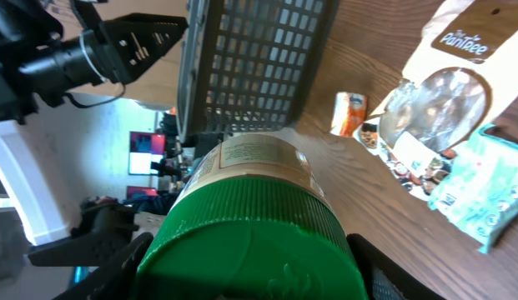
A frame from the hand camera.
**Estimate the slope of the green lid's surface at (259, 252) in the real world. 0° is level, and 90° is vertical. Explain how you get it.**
Normal (right, down, forward): x=-0.02, y=0.22, z=-0.98
Up: x=-0.92, y=-0.08, z=-0.38
Result: 68 degrees

